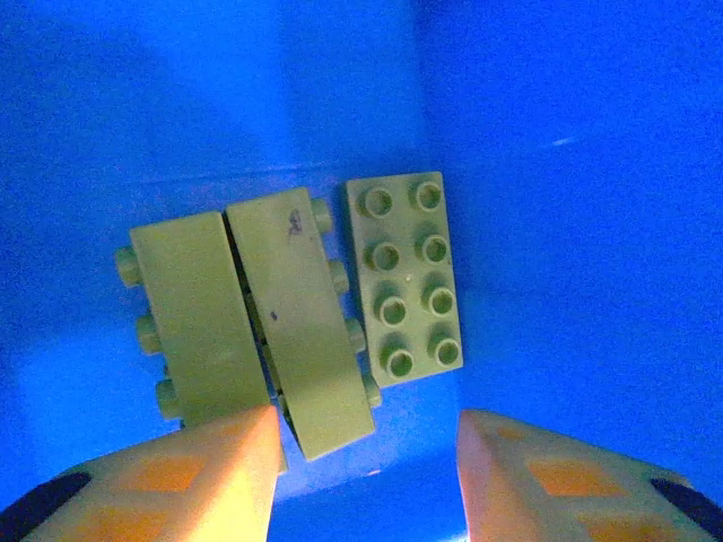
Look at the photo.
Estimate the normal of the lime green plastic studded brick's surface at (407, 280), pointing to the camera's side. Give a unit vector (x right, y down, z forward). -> (0.29, 0.09, -0.95)
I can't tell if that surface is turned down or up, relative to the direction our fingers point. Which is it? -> Up.
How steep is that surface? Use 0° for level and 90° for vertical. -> 1 degree.
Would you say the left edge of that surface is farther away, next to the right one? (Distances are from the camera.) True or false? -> False.
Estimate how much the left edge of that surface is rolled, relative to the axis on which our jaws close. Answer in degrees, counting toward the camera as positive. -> 18
